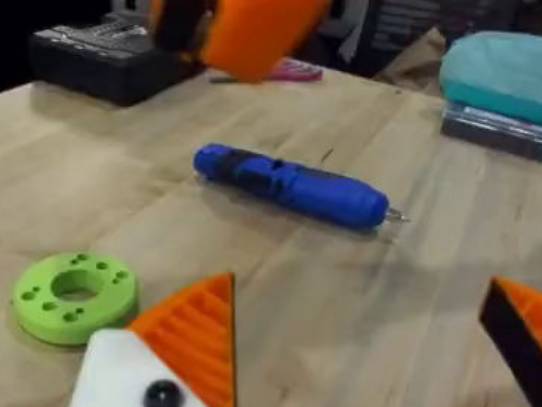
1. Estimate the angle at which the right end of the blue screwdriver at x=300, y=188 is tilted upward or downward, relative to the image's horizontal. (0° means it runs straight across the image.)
18 deg downward
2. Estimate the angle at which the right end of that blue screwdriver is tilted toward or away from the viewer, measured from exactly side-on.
15 deg toward the viewer
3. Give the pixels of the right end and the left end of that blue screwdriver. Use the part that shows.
x=407, y=223 and x=195, y=154
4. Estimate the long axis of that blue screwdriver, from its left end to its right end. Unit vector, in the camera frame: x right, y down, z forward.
[0.91, 0.31, -0.29]
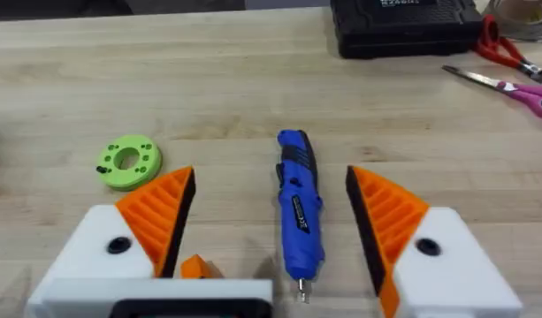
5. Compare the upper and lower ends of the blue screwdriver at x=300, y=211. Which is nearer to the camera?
The lower end
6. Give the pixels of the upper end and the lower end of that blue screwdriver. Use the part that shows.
x=295, y=129 and x=305, y=302
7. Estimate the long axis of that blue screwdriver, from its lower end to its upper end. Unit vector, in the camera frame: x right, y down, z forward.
[-0.01, -0.86, 0.51]
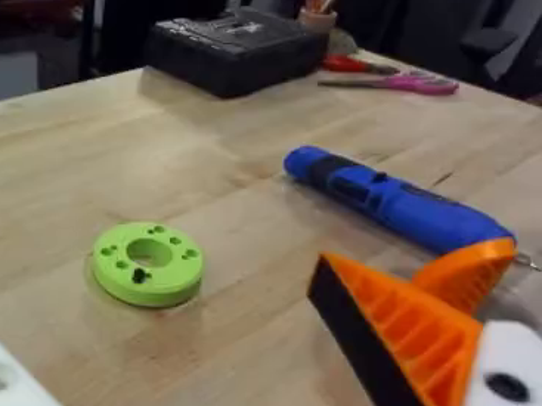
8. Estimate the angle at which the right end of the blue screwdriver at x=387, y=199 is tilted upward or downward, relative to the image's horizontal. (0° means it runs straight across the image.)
25 deg downward
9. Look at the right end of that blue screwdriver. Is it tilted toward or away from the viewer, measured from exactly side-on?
Toward the viewer
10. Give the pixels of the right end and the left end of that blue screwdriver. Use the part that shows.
x=504, y=253 and x=288, y=154
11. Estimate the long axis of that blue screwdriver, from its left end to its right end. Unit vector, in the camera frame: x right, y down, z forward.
[0.78, 0.46, -0.44]
